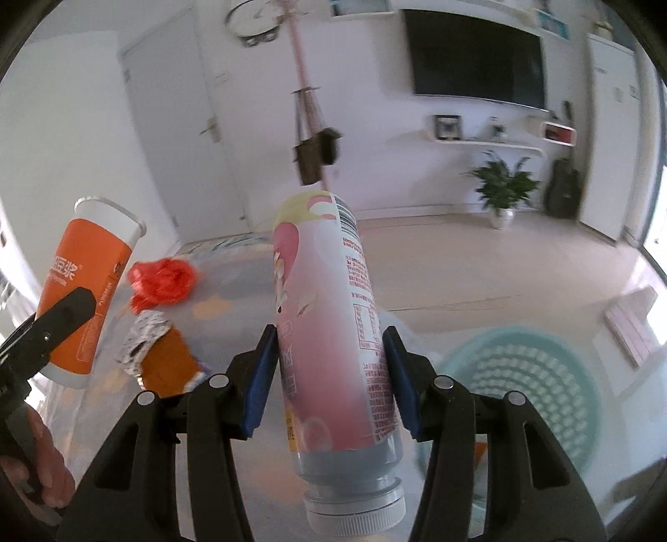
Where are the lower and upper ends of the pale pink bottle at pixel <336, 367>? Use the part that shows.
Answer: <368, 534> and <308, 192>
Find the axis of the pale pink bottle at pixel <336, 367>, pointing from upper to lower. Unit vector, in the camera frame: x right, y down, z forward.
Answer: (0.16, 0.86, -0.49)
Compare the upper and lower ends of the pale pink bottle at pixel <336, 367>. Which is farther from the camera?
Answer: The upper end
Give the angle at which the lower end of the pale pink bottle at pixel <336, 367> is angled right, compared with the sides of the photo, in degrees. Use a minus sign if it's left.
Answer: 10
